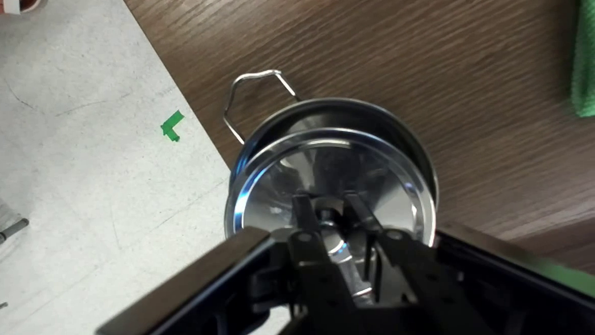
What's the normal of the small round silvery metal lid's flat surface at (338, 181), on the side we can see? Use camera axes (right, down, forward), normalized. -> (-0.06, 0.32, -0.95)
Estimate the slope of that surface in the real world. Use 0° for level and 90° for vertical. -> 3°
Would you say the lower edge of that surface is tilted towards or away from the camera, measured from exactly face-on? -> away from the camera
